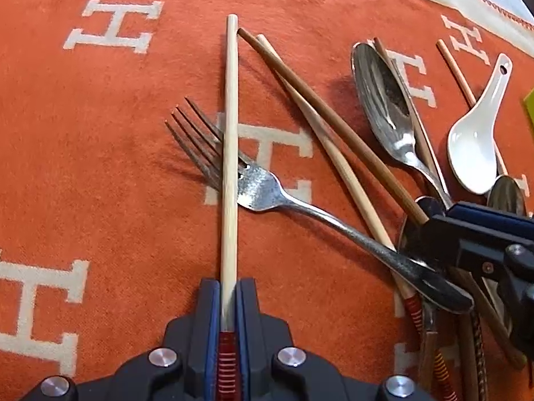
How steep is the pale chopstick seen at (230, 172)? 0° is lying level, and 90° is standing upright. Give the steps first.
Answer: Ends: upper (232, 14); lower (227, 331)
Axis, lower to upper (right, down, forward): [-0.03, -0.92, 0.38]
Up: [0.26, -0.34, -0.90]
Result: 2°
